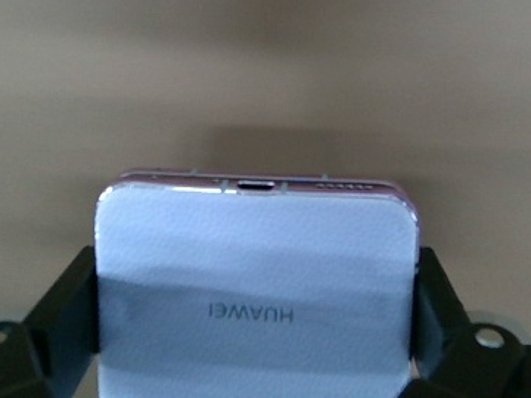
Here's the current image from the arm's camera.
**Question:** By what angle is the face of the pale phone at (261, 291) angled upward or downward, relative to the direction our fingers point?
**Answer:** 0°

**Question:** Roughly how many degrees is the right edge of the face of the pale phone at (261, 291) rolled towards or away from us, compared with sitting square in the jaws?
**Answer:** 2° towards

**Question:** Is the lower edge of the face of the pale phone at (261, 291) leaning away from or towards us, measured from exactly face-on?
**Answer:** away

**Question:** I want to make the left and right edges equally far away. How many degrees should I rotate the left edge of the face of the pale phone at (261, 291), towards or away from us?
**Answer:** turn it 5° towards us

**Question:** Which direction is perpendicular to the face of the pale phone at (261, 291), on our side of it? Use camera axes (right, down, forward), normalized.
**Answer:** (-0.08, 0.33, -0.94)

